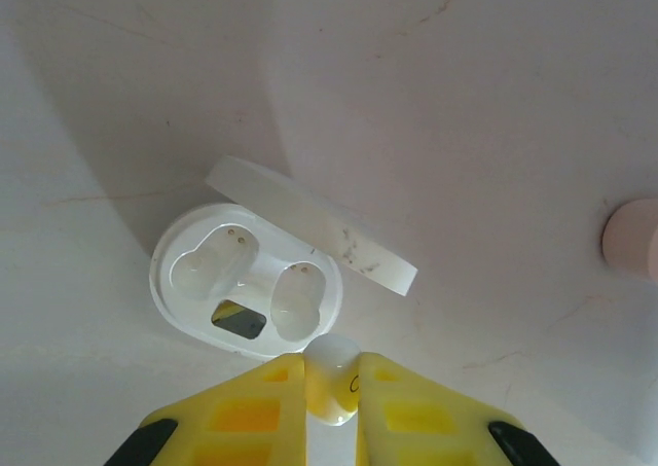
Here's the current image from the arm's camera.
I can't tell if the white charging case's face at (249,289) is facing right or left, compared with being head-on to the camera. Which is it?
right

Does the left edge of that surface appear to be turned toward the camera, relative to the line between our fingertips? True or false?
true

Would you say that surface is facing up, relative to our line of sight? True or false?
false

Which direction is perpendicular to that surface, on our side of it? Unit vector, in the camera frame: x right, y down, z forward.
[0.37, 0.19, -0.91]

